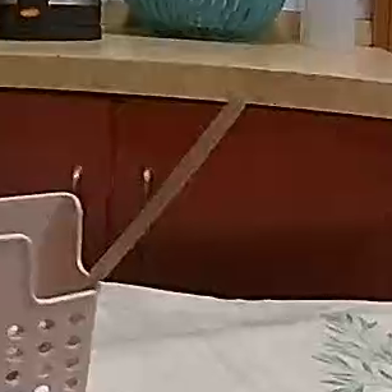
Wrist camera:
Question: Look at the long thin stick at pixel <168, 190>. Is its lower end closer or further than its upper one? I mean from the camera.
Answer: Further

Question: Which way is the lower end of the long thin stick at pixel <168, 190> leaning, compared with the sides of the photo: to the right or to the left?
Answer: Left

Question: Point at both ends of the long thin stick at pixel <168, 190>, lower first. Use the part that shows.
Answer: <92, 281> and <242, 98>

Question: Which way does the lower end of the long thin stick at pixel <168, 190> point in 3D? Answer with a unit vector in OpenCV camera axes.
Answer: (-0.63, 0.73, 0.28)

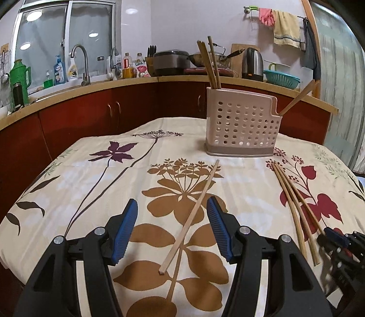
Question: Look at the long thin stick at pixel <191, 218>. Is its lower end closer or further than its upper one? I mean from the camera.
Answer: Closer

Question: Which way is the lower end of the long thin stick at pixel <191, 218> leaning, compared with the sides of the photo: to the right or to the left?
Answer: Left

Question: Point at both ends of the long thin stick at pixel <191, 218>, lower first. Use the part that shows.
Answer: <159, 274> and <217, 159>

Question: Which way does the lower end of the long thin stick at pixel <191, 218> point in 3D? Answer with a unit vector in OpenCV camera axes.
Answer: (-0.39, 0.47, -0.79)

